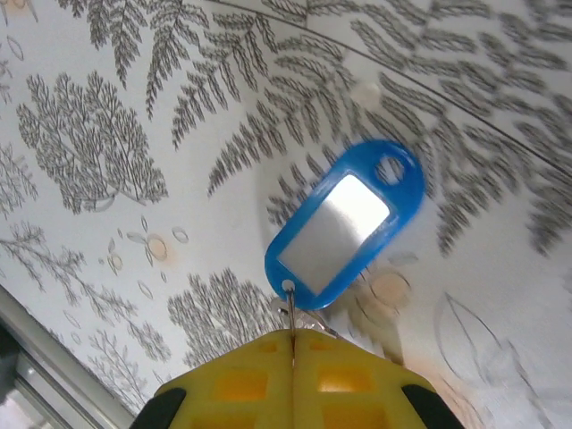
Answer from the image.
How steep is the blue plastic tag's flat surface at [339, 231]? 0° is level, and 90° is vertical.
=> 3 deg
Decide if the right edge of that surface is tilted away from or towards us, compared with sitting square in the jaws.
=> towards
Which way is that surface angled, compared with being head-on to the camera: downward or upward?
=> down
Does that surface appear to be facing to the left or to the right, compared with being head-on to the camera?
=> left
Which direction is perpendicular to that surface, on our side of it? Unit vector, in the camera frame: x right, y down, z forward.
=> (-0.42, 0.26, -0.87)
